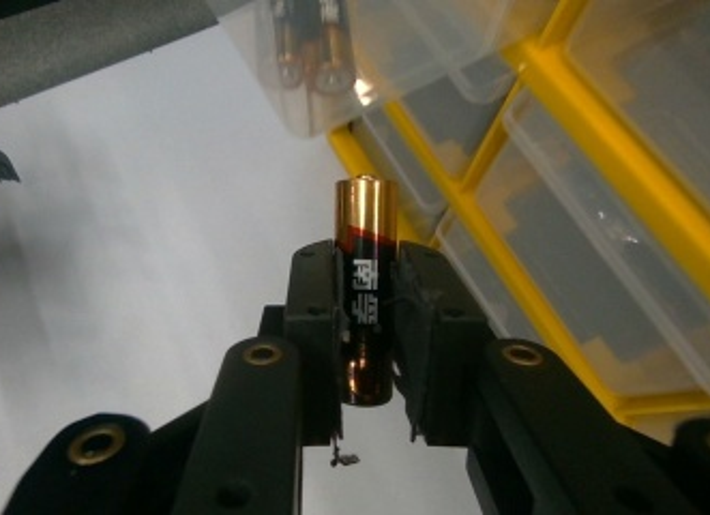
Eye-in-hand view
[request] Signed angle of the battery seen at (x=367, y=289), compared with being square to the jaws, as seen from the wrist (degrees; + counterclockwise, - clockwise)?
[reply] 2
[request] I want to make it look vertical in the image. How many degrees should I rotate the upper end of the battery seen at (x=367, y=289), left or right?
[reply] Turn it right by 2°.
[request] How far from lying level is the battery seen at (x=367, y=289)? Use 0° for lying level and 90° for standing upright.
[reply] 22°.
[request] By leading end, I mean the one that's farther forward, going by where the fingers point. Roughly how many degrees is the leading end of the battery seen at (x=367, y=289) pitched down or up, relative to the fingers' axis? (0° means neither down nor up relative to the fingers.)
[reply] Up by 74°.
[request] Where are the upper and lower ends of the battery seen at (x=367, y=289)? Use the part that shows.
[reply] (x=364, y=176) and (x=370, y=404)
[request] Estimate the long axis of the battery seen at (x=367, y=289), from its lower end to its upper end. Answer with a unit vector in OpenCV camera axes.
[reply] x=-0.03, y=-1.00, z=-0.03
